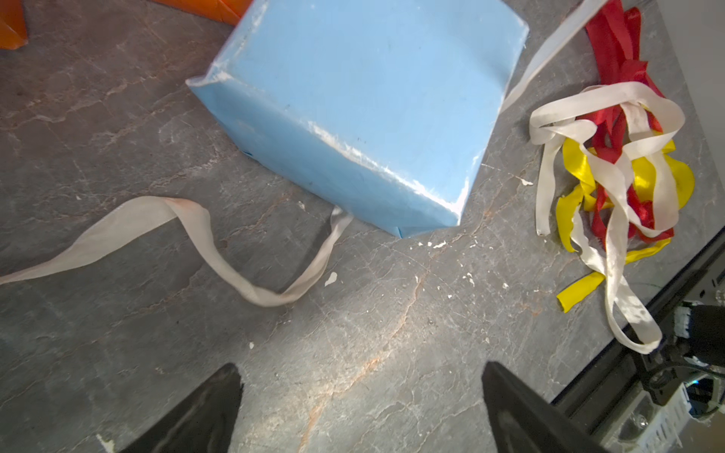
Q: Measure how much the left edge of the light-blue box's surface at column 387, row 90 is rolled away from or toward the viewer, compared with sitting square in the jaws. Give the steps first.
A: Normal (right, down, forward): x=0.24, y=-0.11, z=-0.96
Line between the fingertips: x=1.00, y=0.00, z=0.01
Result: toward the viewer by 14°
